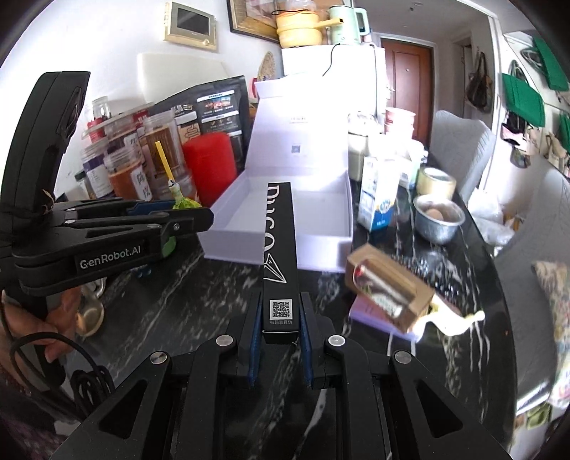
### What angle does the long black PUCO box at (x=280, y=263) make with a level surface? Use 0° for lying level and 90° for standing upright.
10°

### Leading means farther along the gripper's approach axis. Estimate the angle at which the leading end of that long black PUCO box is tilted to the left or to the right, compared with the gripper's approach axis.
left by 1°

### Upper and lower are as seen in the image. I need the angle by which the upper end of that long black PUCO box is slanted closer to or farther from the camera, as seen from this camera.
farther by 40°

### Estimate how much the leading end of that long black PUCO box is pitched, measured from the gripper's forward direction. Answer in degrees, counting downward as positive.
-35

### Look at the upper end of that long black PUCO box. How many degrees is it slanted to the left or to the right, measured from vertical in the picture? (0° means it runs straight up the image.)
left by 1°

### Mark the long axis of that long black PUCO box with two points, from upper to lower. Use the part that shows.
(x=278, y=182) and (x=282, y=343)

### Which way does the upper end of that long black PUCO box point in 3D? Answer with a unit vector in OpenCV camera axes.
(-0.03, -0.73, 0.68)

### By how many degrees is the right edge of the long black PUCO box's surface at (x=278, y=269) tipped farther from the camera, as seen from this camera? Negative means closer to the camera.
-5

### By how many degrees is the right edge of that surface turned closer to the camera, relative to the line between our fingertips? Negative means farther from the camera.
4

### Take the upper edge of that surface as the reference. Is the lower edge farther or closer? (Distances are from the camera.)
closer

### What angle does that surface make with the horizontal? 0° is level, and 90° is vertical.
10°

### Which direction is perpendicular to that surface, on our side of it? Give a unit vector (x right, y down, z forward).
(-0.05, -0.68, -0.73)

